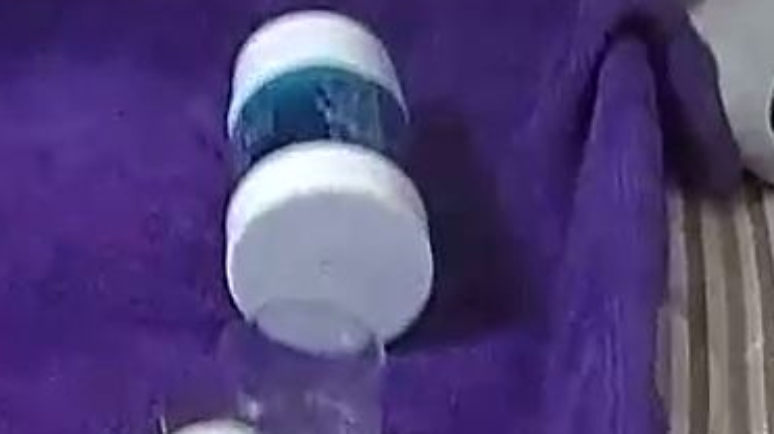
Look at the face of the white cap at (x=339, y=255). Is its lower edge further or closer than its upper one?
Further.
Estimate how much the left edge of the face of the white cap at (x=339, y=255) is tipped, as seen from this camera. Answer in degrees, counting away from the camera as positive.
-2
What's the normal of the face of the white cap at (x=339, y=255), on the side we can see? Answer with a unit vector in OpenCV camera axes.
[0.06, 0.48, -0.88]
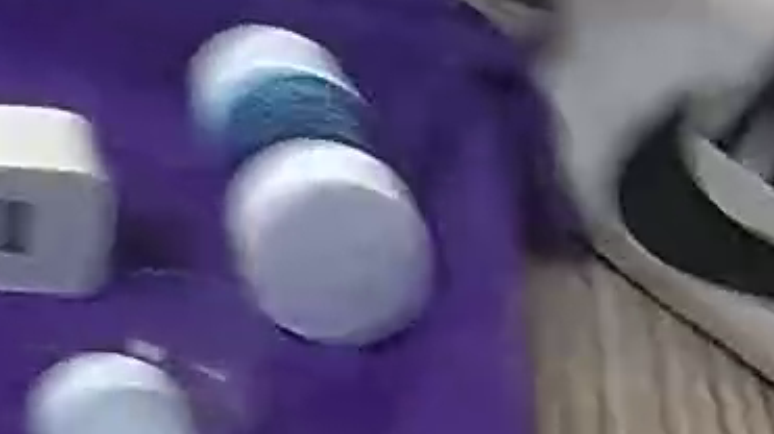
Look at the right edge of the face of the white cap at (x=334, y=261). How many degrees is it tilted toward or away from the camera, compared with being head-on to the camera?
Away from the camera by 11 degrees.
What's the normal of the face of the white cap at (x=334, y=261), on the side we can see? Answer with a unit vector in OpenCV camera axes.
[0.21, 0.42, -0.88]
